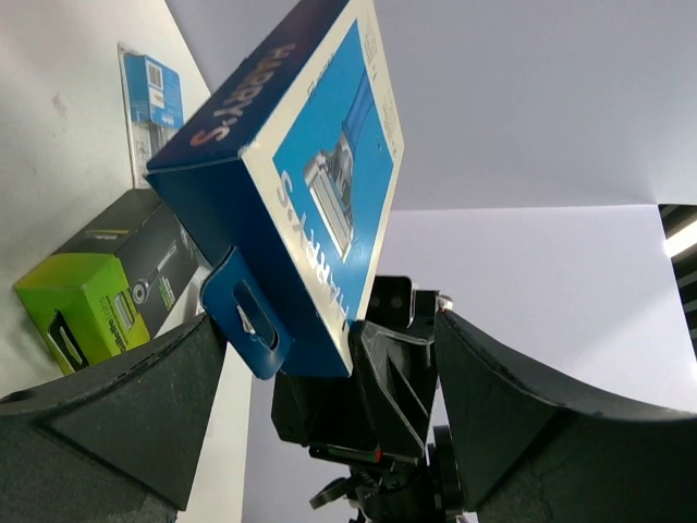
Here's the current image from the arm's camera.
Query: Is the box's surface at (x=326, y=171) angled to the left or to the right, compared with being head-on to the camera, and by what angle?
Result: right by 68°
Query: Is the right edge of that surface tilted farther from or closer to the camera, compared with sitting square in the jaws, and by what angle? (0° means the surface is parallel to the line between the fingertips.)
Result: farther by 70°
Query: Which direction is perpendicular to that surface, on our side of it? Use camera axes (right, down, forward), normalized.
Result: (0.94, -0.03, -0.34)
